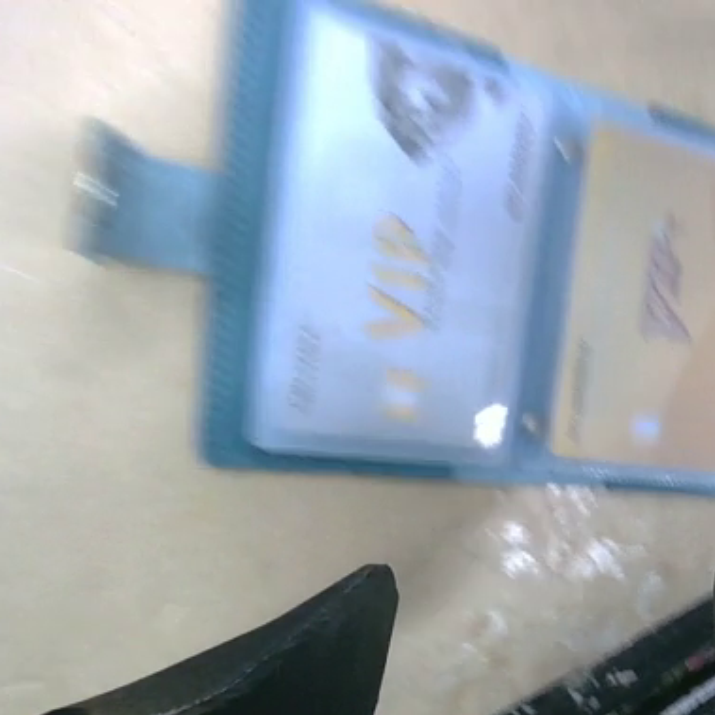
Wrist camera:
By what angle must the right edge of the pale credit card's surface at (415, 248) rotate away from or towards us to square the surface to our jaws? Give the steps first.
Normal (right, down, forward): [0.20, 0.00, -0.98]
Line between the fingertips: [0.96, -0.02, -0.29]
Result: Turn it towards us by 28°.
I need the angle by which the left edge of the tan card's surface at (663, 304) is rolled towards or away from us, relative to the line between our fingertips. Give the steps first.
Normal (right, down, forward): [0.27, 0.02, -0.96]
Line between the fingertips: [0.96, -0.02, -0.29]
Result: Towards by 32°.
